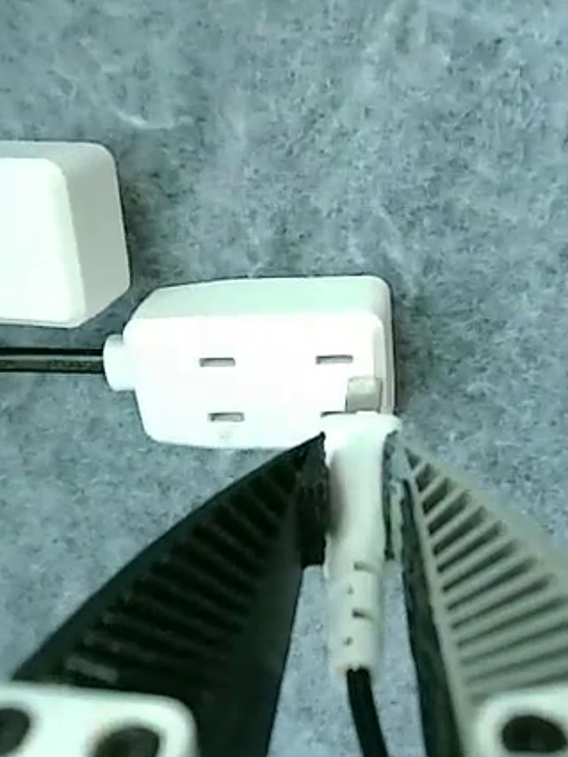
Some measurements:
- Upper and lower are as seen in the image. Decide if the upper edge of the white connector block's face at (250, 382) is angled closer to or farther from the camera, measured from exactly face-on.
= closer to the camera
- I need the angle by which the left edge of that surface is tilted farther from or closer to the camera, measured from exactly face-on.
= farther from the camera by 15 degrees
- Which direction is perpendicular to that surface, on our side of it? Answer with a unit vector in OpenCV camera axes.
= x=-0.20, y=0.41, z=-0.89
